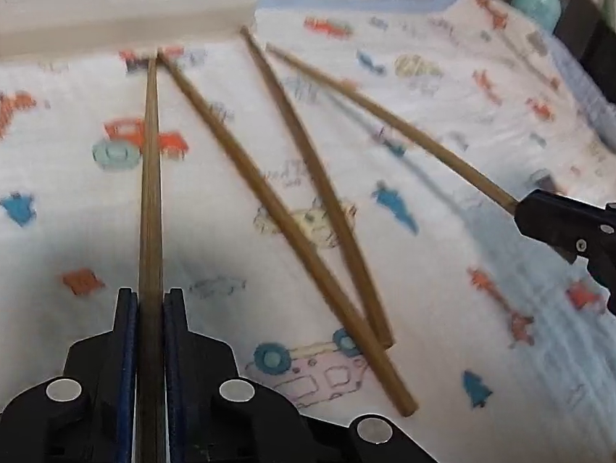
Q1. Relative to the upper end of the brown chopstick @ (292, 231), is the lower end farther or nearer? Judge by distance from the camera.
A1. Nearer

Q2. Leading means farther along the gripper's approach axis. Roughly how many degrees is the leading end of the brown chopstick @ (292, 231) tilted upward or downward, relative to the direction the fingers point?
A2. 33° up

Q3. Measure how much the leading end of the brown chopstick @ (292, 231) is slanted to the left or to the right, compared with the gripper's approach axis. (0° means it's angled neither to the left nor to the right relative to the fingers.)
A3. 25° left

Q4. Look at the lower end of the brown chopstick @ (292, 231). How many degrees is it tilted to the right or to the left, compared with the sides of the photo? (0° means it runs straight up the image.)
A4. 35° right

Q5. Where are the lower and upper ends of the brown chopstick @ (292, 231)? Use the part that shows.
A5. (410, 414) and (160, 55)

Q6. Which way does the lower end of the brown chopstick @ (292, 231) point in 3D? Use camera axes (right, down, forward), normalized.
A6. [0.55, 0.75, -0.38]

